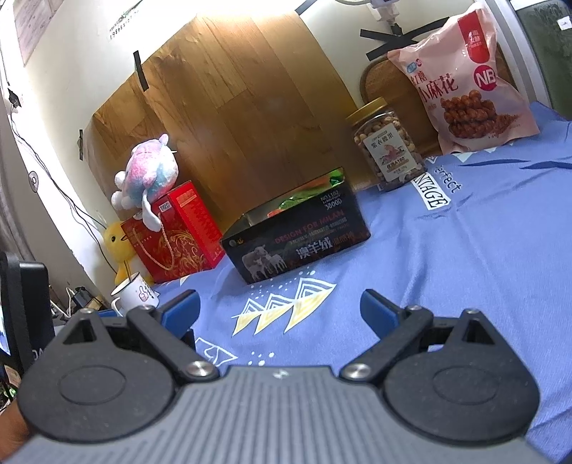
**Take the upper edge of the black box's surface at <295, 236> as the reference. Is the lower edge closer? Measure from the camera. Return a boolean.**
false

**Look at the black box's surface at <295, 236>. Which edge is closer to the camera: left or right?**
right

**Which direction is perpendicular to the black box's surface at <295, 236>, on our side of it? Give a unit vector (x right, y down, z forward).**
(-0.17, 0.40, -0.90)

